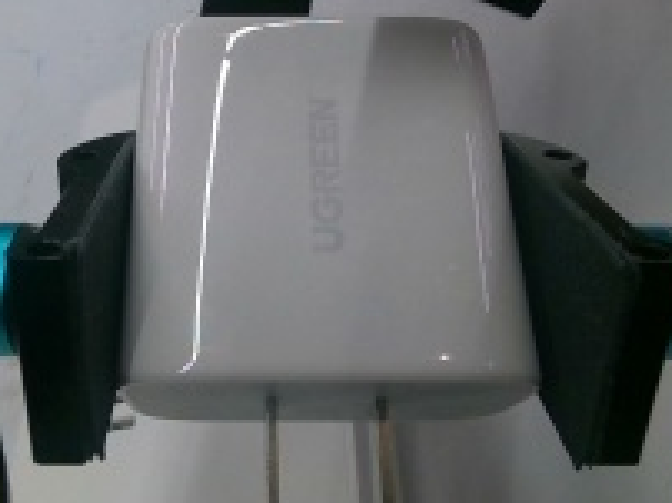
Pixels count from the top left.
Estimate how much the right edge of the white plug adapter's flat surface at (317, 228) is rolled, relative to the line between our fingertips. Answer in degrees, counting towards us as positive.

-1

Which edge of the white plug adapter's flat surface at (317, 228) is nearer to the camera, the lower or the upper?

Lower

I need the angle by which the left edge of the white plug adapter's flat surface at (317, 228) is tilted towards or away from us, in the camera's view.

Towards by 7 deg

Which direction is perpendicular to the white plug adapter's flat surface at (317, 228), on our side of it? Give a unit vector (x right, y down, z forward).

(0.13, -0.39, -0.91)

